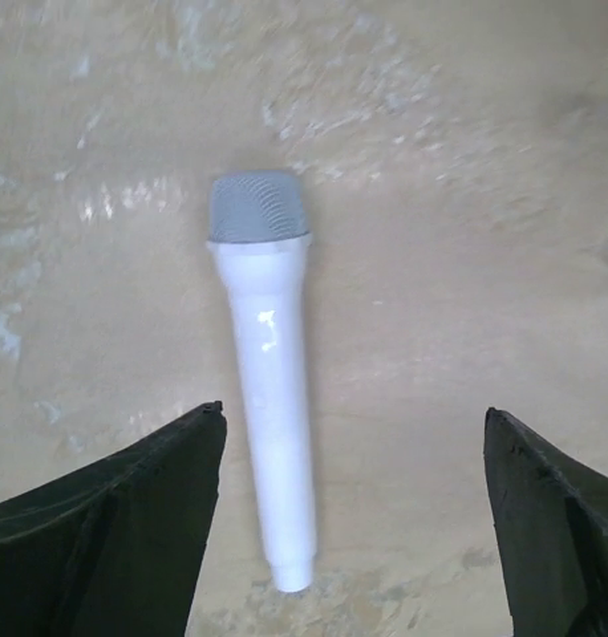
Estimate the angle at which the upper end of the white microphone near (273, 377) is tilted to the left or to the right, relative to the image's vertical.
6 deg to the left

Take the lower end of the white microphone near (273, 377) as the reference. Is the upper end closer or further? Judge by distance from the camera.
closer

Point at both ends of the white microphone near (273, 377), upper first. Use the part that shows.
(250, 172) and (297, 591)

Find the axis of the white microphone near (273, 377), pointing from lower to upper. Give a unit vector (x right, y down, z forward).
[-0.08, -0.95, -0.31]

